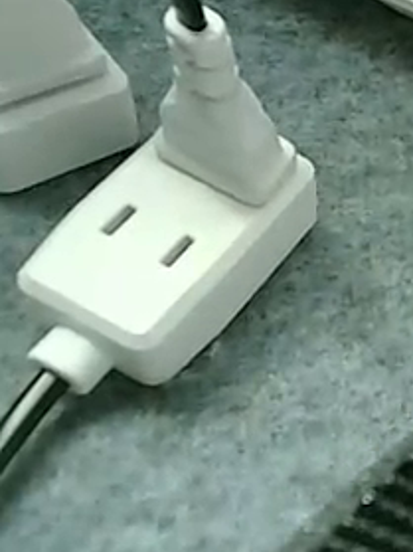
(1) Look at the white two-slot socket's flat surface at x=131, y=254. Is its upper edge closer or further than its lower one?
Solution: Further.
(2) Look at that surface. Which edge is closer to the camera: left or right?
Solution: Right.
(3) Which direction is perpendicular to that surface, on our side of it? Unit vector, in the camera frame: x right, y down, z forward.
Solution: (-0.16, -0.39, -0.91)
